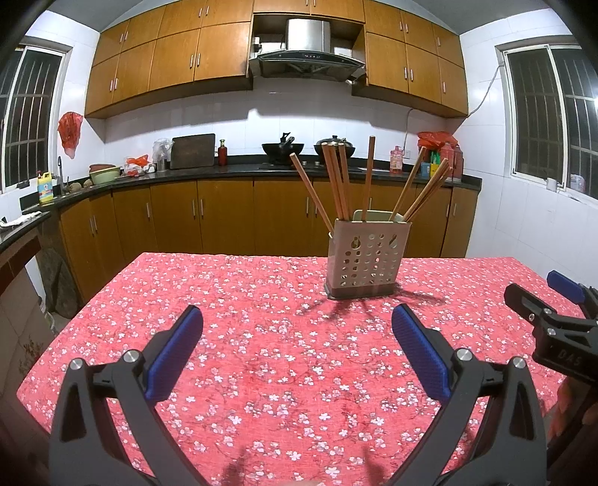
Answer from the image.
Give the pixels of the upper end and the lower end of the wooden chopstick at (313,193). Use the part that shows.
(291,153) and (333,233)
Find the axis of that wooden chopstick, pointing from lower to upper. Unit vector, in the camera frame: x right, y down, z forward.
x=-0.42, y=-0.62, z=-0.66
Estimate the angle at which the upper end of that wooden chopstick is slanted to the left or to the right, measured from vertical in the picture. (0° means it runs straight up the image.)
Left by 28°.
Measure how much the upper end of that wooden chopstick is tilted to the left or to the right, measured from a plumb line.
Left by 28°.
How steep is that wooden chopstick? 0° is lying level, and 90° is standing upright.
53°.
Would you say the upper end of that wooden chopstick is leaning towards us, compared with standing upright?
Yep.
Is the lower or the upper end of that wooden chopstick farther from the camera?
Lower.
